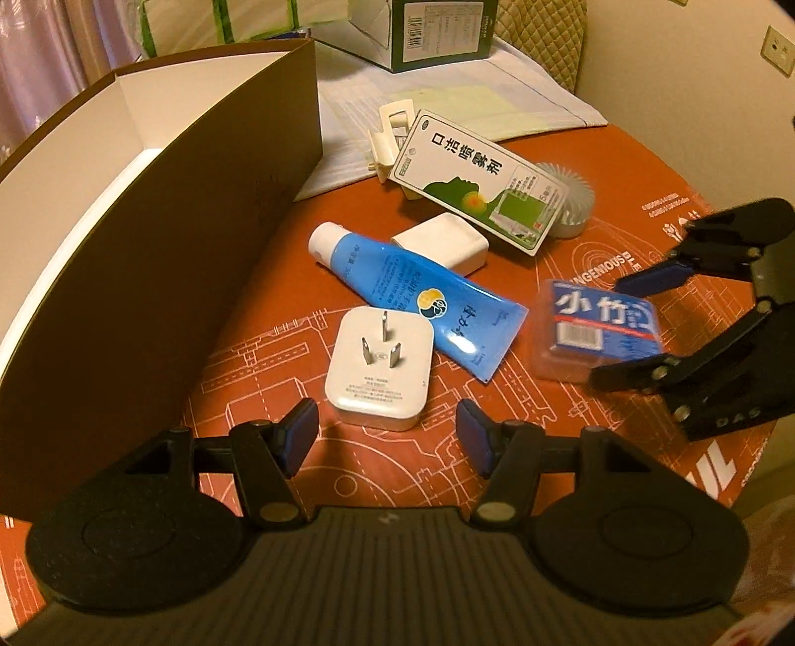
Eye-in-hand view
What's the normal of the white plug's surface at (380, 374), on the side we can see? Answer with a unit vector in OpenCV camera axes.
[0.07, -0.51, -0.86]
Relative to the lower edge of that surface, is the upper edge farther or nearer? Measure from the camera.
Farther.
